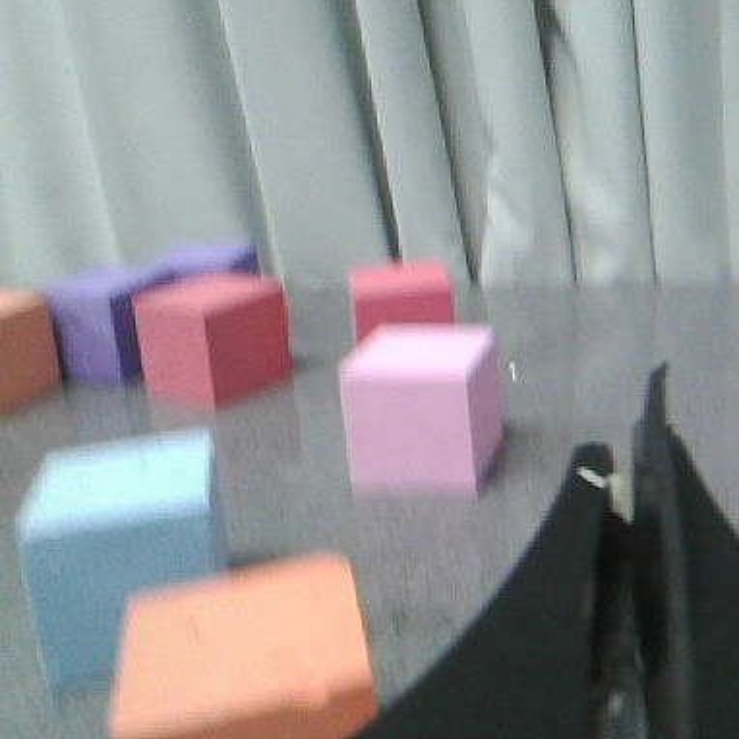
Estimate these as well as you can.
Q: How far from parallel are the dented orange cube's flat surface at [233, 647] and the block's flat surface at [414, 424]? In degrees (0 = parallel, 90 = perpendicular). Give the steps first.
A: Normal (right, down, forward): x=-0.10, y=-0.93, z=-0.35
Other normal: x=-0.33, y=0.36, z=-0.87
Result: 90°
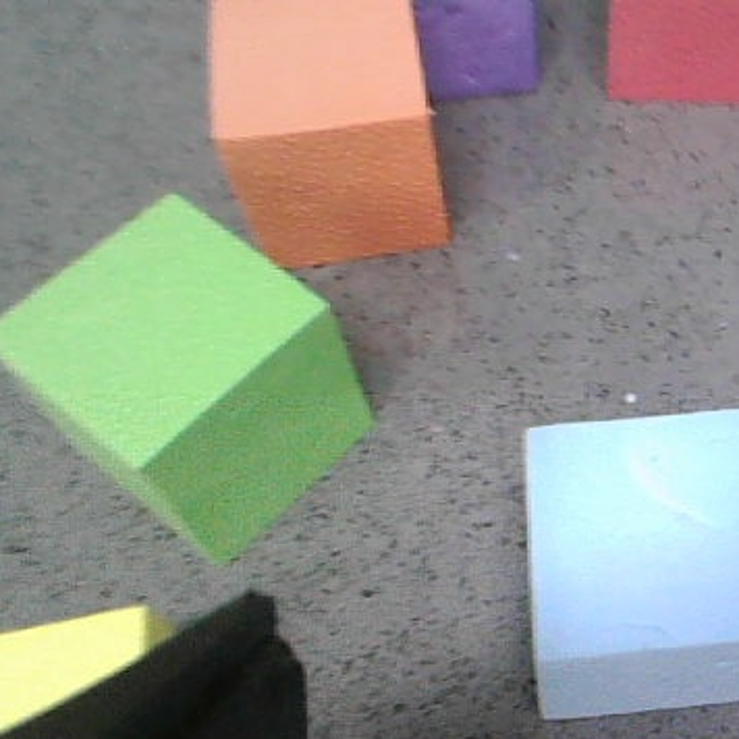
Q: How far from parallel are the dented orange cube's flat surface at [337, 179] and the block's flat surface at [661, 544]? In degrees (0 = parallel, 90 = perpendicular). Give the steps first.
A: Normal (right, down, forward): x=0.11, y=0.83, z=-0.55
Other normal: x=-0.19, y=-0.55, z=-0.82
Result: 88°
